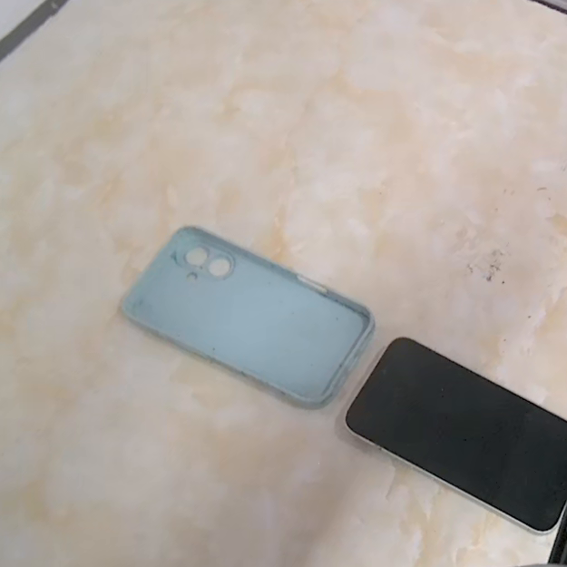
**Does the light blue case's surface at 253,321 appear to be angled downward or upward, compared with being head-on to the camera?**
Upward

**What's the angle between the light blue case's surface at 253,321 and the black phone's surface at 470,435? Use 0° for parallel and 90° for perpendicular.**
1°

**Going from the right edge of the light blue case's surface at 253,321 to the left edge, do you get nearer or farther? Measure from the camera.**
Farther

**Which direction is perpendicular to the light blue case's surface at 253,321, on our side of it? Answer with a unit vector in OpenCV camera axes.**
(-0.24, -0.58, -0.78)

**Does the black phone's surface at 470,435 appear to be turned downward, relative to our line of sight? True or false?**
False

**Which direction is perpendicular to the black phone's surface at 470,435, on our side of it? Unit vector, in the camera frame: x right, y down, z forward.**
(-0.24, -0.57, -0.79)

